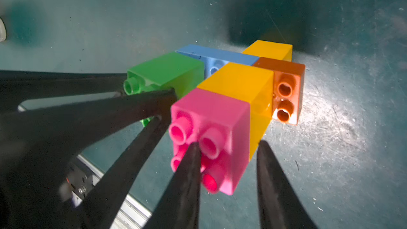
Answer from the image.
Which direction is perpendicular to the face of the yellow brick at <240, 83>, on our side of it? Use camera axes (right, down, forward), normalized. x=-0.02, y=-0.81, z=-0.59
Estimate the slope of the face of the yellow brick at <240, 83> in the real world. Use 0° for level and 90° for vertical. 87°
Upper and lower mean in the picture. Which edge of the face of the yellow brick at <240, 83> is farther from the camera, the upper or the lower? The upper edge
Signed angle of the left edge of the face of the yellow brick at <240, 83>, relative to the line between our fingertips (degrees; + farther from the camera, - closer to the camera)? -1
